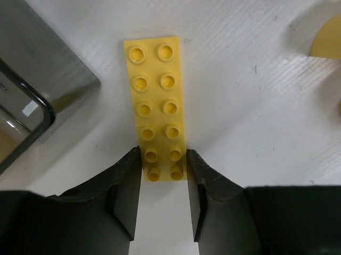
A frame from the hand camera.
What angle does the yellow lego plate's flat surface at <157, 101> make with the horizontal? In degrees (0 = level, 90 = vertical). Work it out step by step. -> Normal (right, down, forward): (-0.02, 0.35, -0.94)
Up: (-0.04, 0.37, -0.93)
Result: 2 degrees
